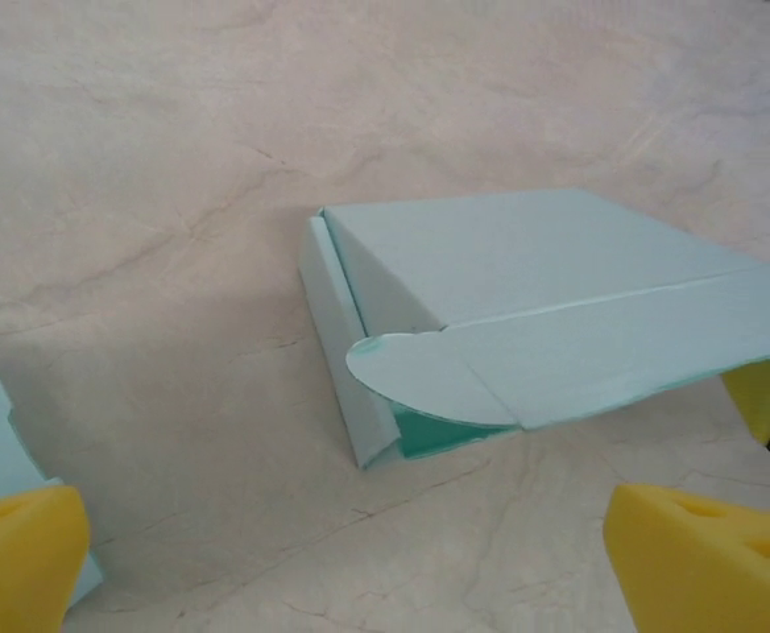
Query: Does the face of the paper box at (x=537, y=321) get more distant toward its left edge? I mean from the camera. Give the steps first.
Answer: Normal (right, down, forward): x=0.09, y=-0.86, z=-0.50
Result: No.
